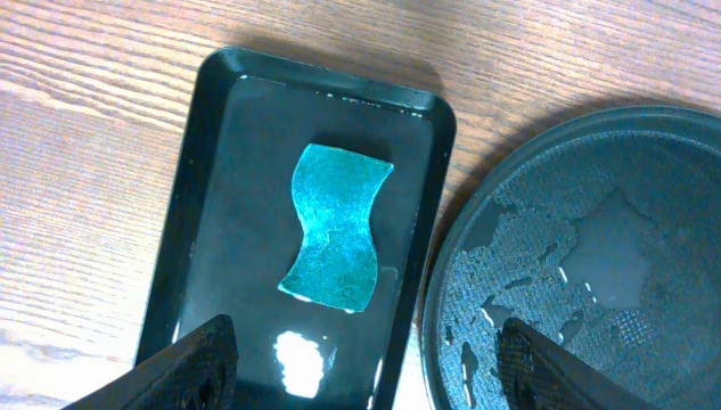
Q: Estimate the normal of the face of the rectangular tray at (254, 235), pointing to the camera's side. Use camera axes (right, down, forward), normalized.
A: (0.01, 0.01, -1.00)
